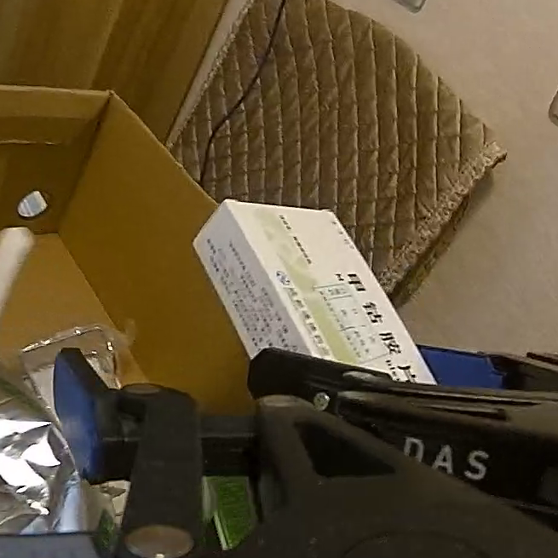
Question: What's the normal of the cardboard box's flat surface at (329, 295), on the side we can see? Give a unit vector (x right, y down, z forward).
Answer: (0.61, -0.61, -0.51)

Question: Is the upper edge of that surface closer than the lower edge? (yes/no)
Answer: no

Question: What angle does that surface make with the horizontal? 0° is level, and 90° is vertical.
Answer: 7°

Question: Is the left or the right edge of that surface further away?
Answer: right

